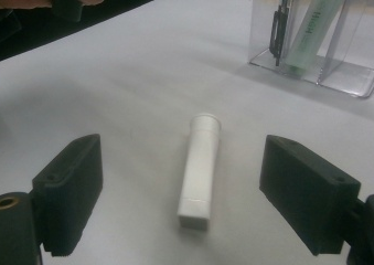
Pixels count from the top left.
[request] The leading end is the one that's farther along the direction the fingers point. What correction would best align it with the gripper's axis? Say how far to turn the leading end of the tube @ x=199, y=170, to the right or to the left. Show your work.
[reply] Ends: upper x=207, y=114; lower x=191, y=228
Axis, lower to upper (right, down, forward): [0.15, -0.70, 0.70]
Fingers: [-0.11, -0.31, 0.94]
Result: Turn it to the left by 15 degrees
